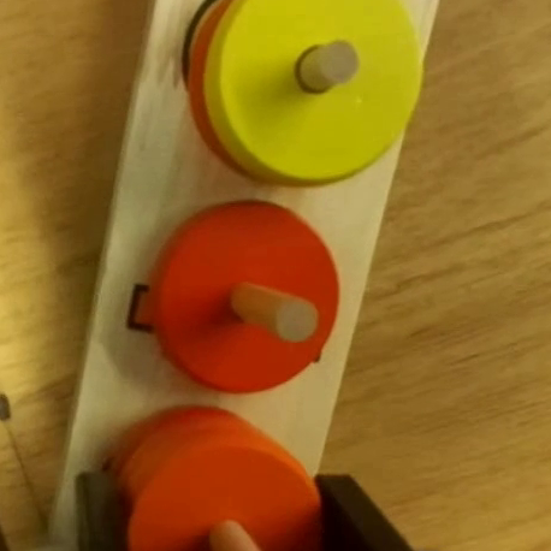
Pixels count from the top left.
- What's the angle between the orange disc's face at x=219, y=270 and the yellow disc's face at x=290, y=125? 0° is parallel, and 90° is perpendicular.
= 3 degrees.
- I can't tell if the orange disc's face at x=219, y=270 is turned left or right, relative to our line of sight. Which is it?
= Right.
